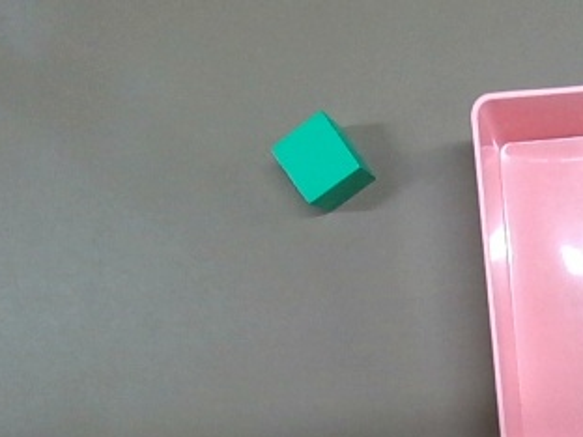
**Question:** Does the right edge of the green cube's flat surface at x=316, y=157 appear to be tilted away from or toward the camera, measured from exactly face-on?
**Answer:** toward

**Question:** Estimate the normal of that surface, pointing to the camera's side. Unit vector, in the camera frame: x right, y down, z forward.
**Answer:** x=-0.30, y=-0.02, z=-0.95

